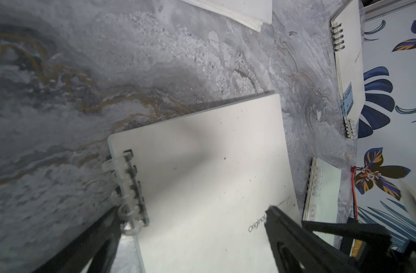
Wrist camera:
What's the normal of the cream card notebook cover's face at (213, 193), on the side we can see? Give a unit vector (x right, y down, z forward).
x=0.61, y=0.06, z=-0.79
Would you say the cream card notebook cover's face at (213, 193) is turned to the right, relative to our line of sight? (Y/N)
Y
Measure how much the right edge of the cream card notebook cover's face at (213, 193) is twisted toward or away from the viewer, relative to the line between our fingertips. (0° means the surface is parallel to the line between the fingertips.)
Away from the viewer by 33 degrees
